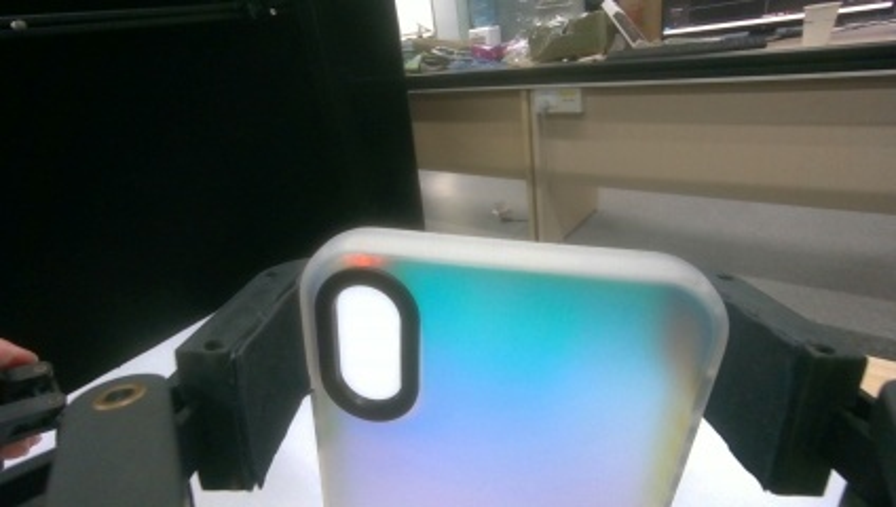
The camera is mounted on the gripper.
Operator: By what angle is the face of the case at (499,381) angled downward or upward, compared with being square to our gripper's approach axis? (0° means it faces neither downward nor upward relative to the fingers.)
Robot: down by 1°
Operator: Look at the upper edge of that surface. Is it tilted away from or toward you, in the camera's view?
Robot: toward
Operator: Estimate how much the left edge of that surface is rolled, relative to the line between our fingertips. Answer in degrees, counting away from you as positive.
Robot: 5
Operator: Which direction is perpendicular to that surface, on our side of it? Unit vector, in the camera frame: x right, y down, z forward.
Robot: x=-0.09, y=0.32, z=-0.94
